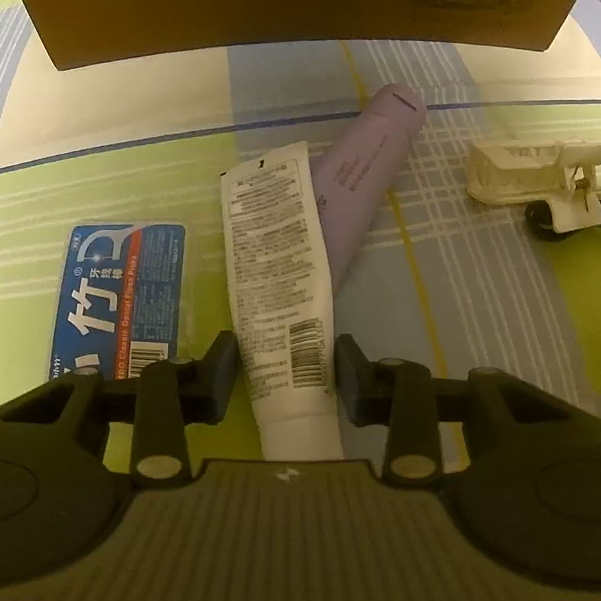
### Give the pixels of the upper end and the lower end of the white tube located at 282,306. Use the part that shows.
262,147 and 303,464

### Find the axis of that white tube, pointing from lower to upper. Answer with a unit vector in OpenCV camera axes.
[-0.14, -0.96, 0.25]

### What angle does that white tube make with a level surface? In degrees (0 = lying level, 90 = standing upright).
0°

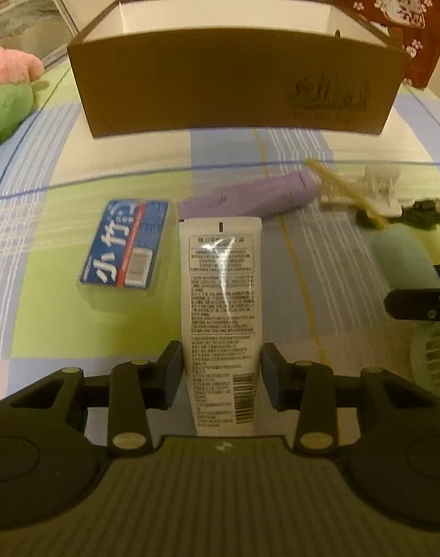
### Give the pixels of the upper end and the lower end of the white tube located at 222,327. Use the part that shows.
224,217 and 220,436

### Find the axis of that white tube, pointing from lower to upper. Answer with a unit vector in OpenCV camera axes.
[0.02, -0.98, 0.19]

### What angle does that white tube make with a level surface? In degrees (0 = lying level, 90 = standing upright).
18°

